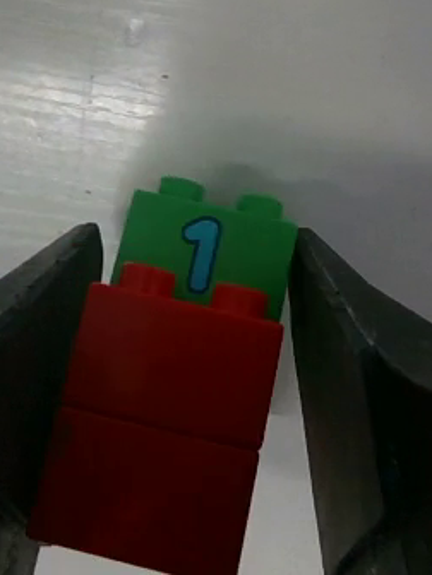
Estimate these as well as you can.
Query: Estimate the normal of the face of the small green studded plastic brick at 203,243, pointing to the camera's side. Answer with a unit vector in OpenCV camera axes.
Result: [-0.03, -0.25, -0.97]
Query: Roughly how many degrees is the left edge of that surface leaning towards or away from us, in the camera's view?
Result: 3° away from us
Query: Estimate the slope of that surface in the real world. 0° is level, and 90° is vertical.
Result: 45°
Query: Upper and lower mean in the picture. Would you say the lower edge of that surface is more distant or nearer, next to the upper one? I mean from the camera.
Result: Nearer
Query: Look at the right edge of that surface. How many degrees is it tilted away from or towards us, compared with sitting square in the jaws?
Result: 1° towards us
